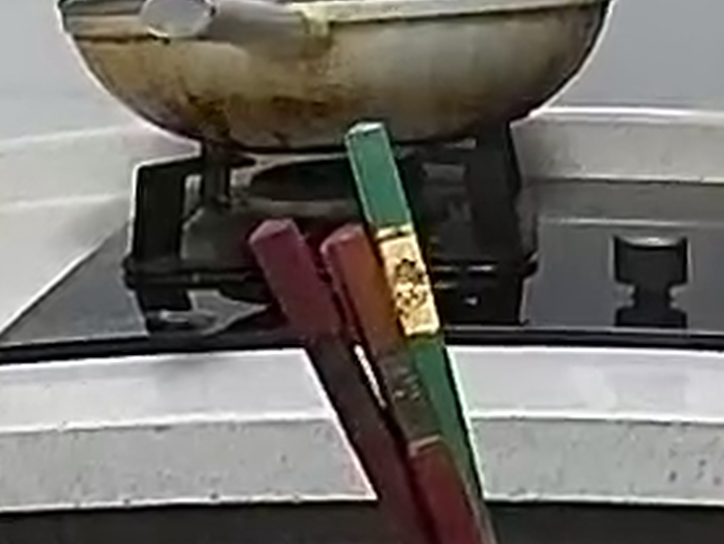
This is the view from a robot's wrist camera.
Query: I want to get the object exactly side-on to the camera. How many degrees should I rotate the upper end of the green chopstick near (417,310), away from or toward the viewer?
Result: Turn it toward the viewer by 4°.
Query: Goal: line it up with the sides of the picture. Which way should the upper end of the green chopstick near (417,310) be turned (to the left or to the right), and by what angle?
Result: Turn it right by 16°.
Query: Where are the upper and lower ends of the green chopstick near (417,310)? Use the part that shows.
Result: (359,122) and (471,500)
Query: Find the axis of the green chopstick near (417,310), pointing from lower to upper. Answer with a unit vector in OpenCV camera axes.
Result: [-0.27, -0.96, 0.09]
